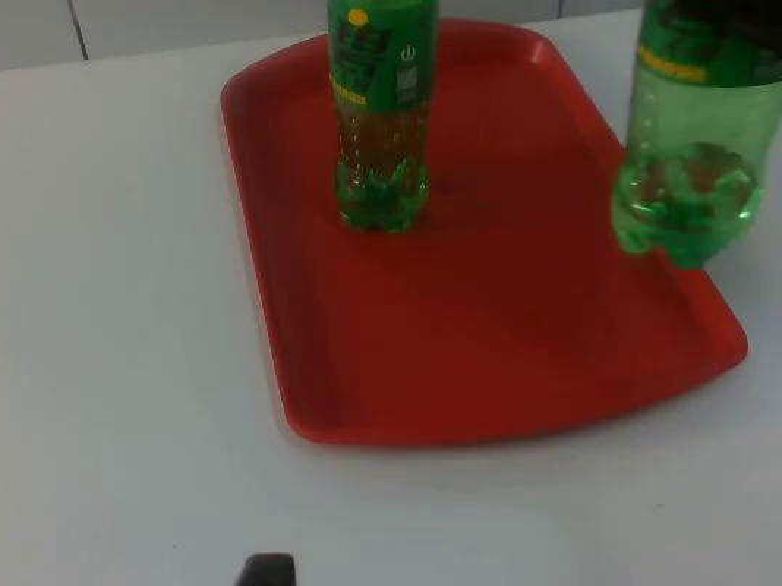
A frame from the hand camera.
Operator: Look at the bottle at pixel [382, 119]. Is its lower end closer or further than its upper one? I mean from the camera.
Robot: Further.
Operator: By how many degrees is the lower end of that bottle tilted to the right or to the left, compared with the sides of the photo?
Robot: 1° left.
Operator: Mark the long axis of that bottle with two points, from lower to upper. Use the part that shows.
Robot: [380, 230] and [383, 0]
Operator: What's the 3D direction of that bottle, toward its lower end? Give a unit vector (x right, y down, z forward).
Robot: x=-0.02, y=0.62, z=0.78
